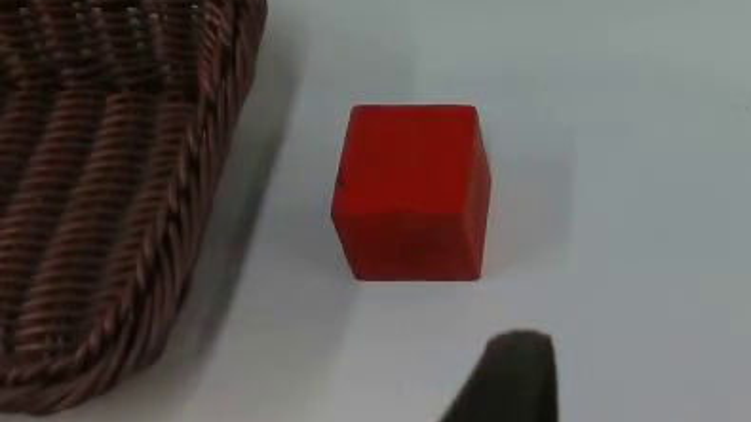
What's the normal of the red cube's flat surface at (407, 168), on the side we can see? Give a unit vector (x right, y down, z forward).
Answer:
x=-0.19, y=-0.55, z=-0.82
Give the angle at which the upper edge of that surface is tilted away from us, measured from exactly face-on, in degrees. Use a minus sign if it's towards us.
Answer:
36
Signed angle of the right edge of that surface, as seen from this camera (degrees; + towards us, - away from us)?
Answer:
11
